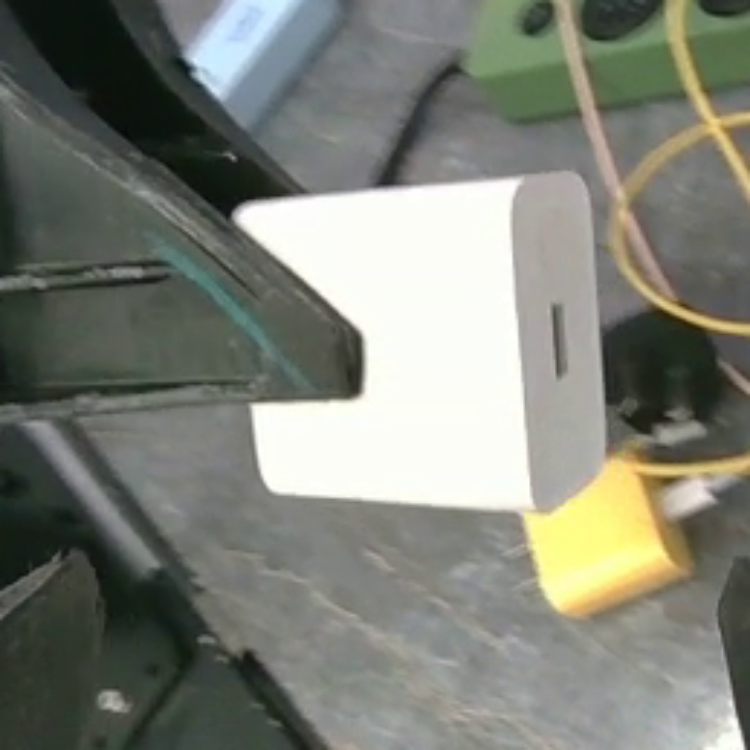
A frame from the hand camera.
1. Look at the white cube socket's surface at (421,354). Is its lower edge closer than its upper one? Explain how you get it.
Normal (right, down, forward): x=-0.55, y=0.19, z=-0.82
Result: no
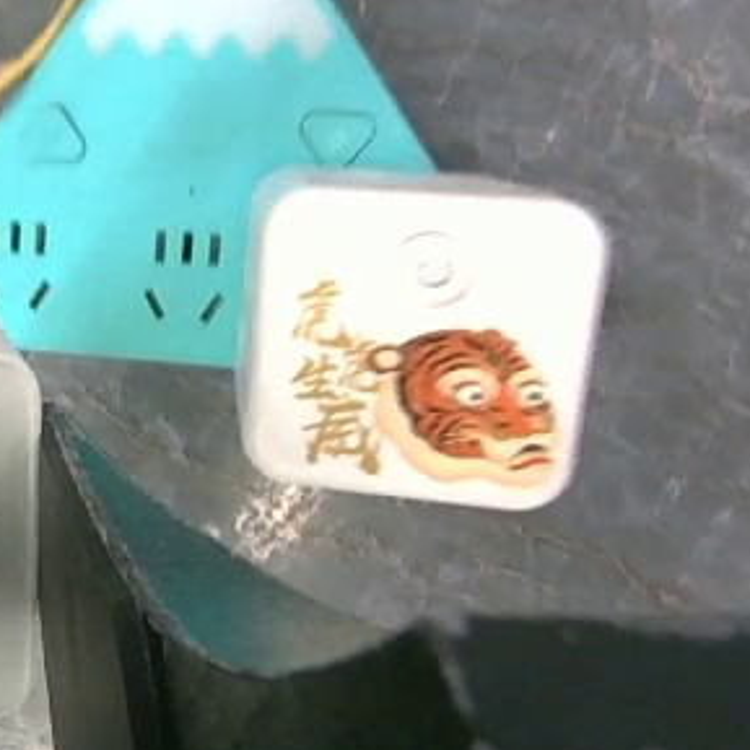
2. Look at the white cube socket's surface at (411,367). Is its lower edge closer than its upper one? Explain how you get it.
Normal (right, down, forward): x=0.13, y=0.24, z=-0.96
Result: no
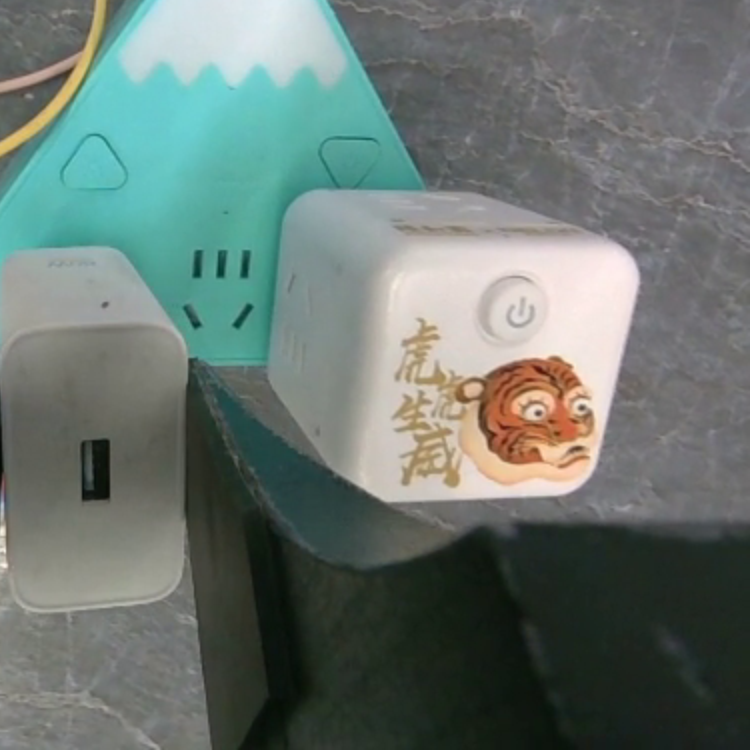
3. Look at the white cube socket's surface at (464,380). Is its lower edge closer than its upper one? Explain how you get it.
Normal (right, down, forward): x=0.39, y=0.38, z=-0.84
Result: no
